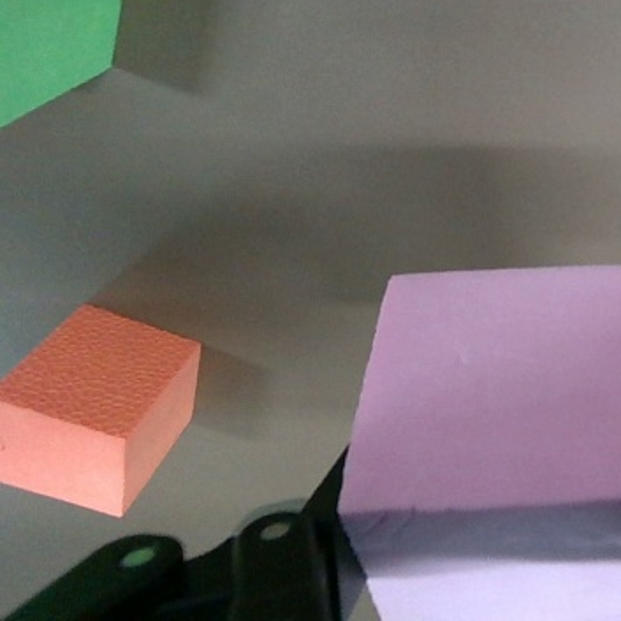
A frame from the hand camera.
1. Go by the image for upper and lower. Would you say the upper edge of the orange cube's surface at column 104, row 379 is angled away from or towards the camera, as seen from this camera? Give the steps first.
Normal (right, down, forward): x=0.04, y=-0.61, z=-0.79
Result: away
